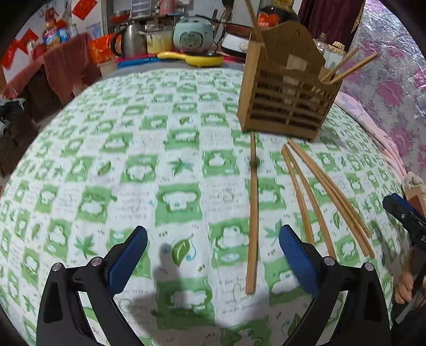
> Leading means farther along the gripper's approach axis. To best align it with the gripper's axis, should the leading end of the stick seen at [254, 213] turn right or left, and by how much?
turn it 10 degrees left
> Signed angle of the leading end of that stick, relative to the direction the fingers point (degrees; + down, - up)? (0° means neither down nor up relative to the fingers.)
-37
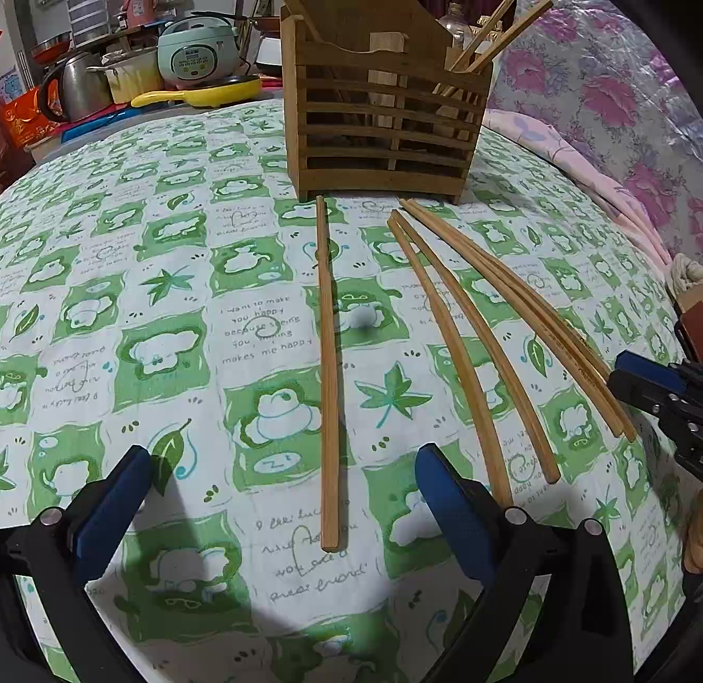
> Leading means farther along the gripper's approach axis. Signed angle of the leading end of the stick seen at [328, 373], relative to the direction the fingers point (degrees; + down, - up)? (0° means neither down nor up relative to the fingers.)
-41
